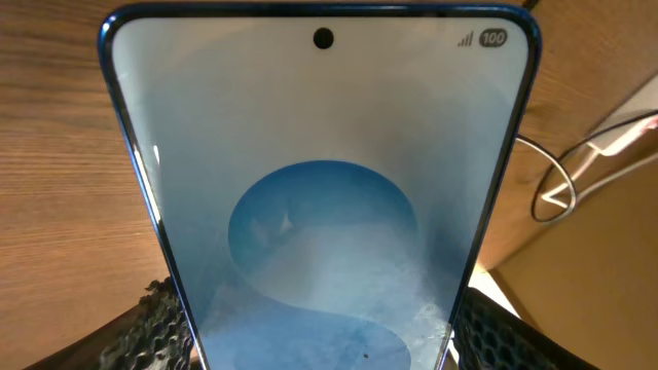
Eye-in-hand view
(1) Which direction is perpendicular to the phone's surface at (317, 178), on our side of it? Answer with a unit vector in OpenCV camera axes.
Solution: [0.02, 0.47, -0.88]
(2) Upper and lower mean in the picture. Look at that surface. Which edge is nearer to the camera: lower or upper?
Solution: upper
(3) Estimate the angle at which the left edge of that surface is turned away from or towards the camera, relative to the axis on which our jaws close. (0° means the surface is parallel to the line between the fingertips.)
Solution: towards by 1 degree
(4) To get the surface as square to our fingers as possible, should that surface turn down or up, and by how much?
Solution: turn it up by 2 degrees
